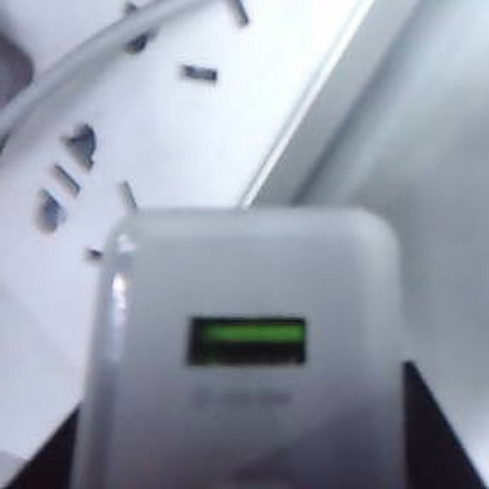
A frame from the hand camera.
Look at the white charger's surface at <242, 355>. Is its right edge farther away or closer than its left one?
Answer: Closer.
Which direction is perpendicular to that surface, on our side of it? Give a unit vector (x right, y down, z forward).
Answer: x=-0.18, y=-0.11, z=-0.98
